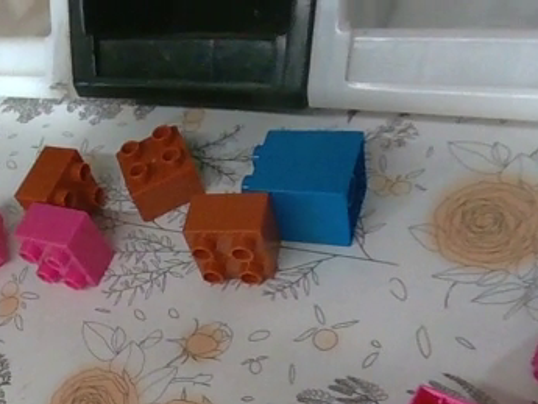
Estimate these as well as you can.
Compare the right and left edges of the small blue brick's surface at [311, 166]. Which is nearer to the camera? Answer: right
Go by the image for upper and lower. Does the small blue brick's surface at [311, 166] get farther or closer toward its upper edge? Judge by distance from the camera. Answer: farther
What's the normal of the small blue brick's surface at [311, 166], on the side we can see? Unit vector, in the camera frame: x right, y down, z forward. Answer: x=-0.18, y=-0.65, z=-0.74
